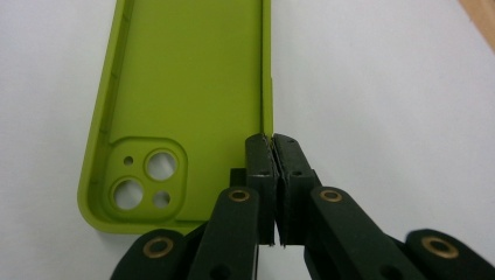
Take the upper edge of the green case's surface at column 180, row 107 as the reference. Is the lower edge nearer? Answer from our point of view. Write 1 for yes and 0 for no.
1
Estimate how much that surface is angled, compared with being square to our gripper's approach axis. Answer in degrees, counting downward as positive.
-33
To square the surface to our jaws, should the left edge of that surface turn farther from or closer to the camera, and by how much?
turn it 7° farther from the camera
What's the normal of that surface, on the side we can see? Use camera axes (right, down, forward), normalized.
(0.13, -0.26, -0.96)
